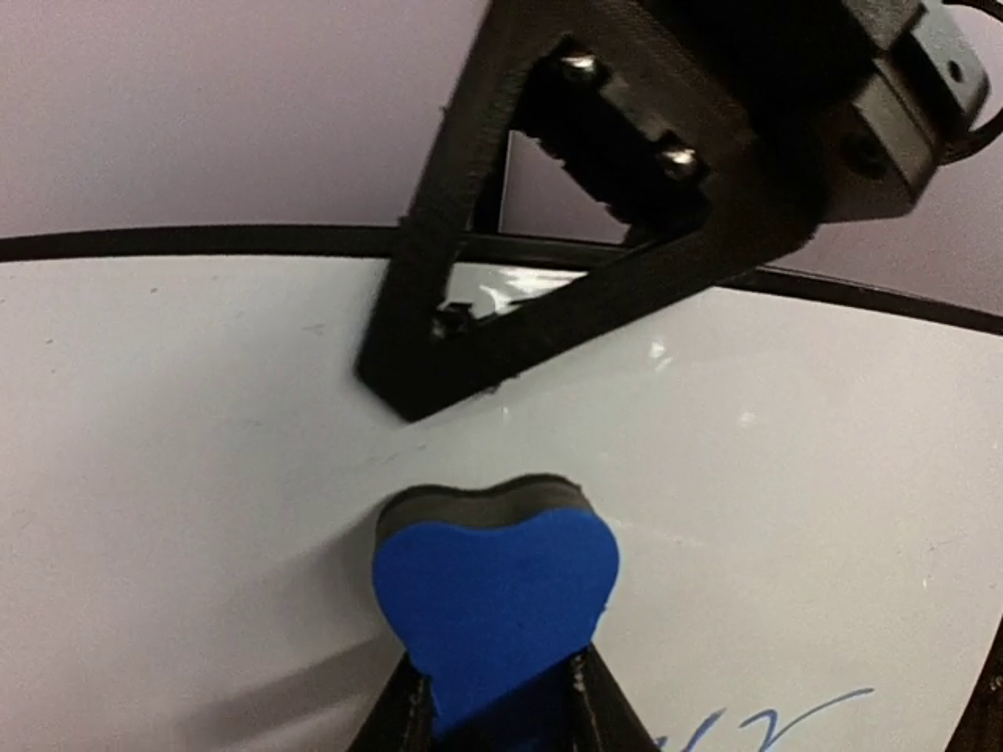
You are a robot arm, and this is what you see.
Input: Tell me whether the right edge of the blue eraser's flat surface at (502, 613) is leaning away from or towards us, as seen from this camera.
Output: Away
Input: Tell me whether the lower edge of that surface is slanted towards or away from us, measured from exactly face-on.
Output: Away
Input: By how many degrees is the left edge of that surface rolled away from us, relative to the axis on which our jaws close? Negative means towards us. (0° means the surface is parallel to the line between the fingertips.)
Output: -7
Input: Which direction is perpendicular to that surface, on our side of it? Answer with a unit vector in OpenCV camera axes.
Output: x=0.14, y=0.09, z=-0.99
